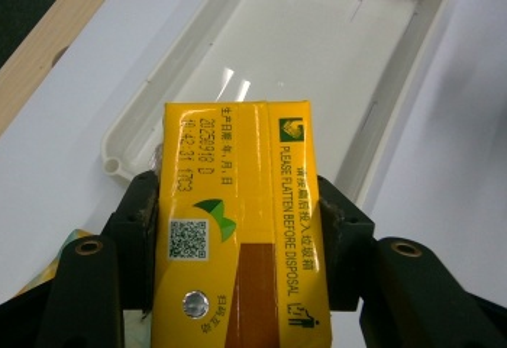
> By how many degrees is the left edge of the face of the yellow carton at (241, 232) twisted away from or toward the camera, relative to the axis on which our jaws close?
away by 1°
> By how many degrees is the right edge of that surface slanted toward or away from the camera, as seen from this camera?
away by 6°
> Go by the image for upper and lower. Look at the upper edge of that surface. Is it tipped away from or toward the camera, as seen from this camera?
away
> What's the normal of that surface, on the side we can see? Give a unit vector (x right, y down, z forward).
x=0.13, y=-0.34, z=-0.93
